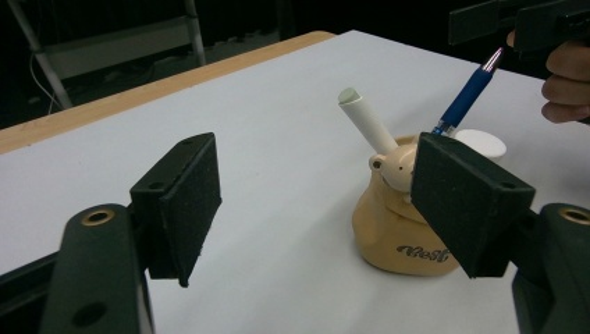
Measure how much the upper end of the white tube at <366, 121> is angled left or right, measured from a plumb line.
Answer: 36° left
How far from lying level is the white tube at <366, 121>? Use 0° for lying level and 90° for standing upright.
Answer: 51°
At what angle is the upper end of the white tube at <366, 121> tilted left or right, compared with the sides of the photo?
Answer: 37° left
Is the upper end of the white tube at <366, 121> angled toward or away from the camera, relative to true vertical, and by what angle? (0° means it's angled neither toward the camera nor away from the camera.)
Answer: 18° toward the camera
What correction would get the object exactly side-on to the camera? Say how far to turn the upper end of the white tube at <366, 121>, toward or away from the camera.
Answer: Turn it 39° away from the camera
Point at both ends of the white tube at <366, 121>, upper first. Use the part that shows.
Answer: <343, 90> and <390, 151>
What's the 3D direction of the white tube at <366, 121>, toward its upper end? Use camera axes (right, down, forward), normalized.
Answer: x=-0.61, y=-0.54, z=-0.58
